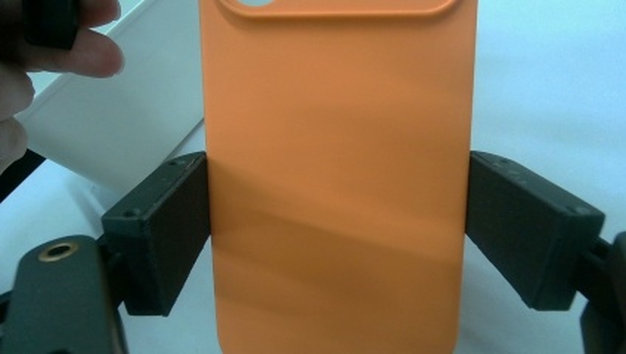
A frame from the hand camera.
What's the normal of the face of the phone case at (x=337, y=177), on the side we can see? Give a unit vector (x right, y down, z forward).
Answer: [-0.08, 0.14, -0.99]
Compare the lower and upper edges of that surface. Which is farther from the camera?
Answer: the lower edge
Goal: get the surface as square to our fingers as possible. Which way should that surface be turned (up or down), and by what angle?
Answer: turn it down by 10 deg
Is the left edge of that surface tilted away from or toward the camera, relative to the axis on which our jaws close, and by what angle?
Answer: away from the camera by 5 deg
